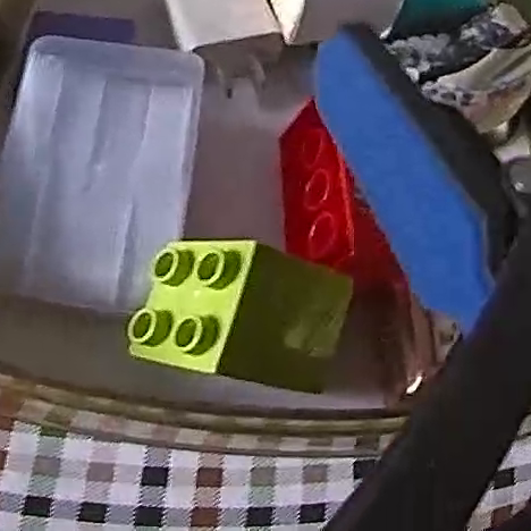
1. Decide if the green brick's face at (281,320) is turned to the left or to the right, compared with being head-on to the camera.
Right
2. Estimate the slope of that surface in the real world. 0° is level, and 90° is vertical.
48 degrees
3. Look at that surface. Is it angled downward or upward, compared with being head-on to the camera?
Down
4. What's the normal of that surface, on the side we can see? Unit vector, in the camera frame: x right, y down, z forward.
[0.69, 0.16, -0.71]
